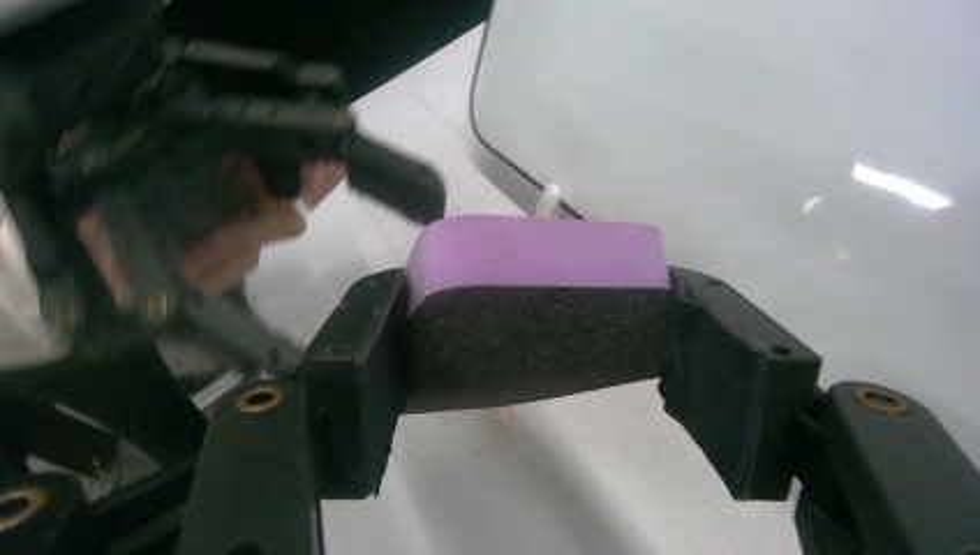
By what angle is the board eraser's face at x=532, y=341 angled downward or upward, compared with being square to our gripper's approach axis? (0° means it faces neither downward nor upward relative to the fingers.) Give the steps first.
Normal (right, down, forward): x=0.15, y=0.46, z=-0.87
Fingers: x=-0.01, y=-0.31, z=0.95
Result: downward by 10°
